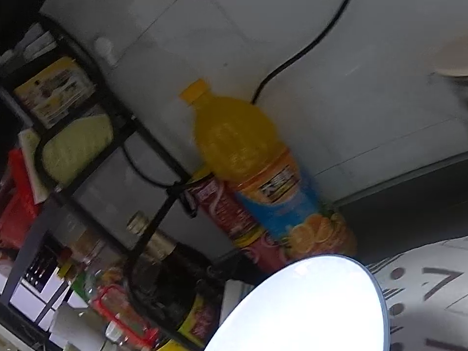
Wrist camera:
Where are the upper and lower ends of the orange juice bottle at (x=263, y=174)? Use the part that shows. (x=192, y=83) and (x=335, y=268)
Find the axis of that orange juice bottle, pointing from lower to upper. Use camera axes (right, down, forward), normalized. [-0.62, -0.77, -0.14]
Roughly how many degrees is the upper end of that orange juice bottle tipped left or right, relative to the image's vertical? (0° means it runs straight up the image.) Left by 38 degrees.
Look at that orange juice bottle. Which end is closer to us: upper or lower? The upper end.
